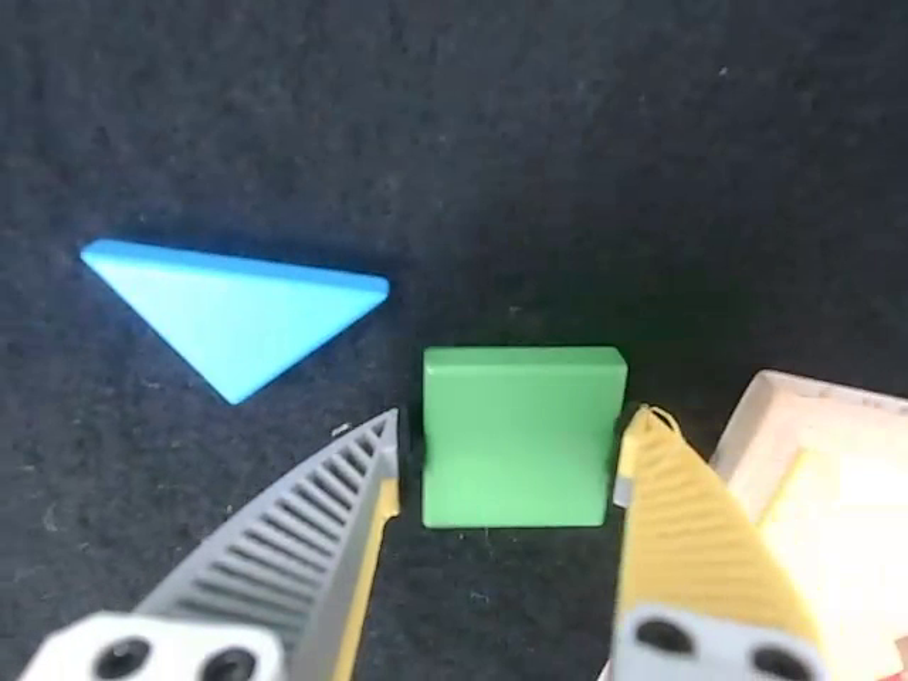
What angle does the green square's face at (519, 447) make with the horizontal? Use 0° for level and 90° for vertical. 1°
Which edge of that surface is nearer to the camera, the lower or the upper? upper
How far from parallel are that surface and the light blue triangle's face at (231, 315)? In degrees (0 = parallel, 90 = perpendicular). 3°
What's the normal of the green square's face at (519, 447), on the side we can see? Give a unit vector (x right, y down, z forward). (0.05, 0.47, -0.88)
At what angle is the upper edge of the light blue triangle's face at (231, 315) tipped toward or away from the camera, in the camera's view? 23° toward
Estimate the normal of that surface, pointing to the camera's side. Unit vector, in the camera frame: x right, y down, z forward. (0.05, 0.42, -0.91)
